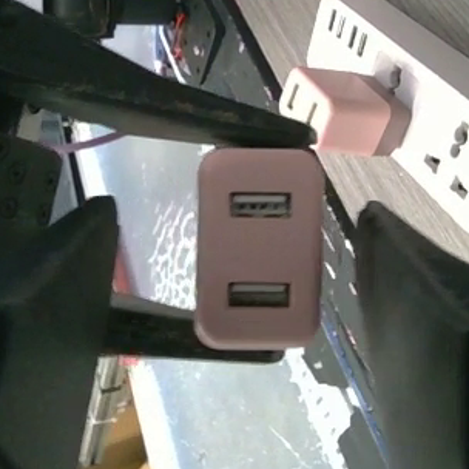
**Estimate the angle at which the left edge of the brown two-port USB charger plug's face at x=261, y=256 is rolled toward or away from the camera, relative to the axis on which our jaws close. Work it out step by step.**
Normal (right, down, forward): x=-0.04, y=0.12, z=-0.99
Line between the fingertips: x=1.00, y=0.00, z=-0.01
Result: Away by 2°

